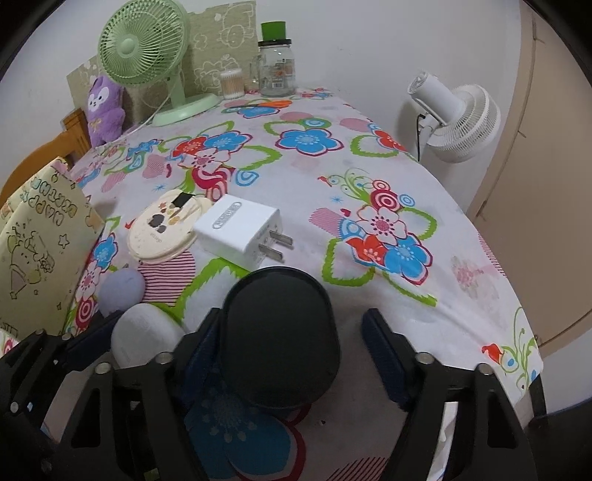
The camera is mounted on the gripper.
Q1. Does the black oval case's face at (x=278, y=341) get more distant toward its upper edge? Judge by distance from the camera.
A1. Yes

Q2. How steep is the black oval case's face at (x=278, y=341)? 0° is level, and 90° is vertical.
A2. 3 degrees

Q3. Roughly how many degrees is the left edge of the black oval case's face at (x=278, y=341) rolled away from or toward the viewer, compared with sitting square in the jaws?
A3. Away from the viewer by 1 degree

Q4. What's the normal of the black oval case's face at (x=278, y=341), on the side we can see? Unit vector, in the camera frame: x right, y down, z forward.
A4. [-0.01, -0.68, -0.73]

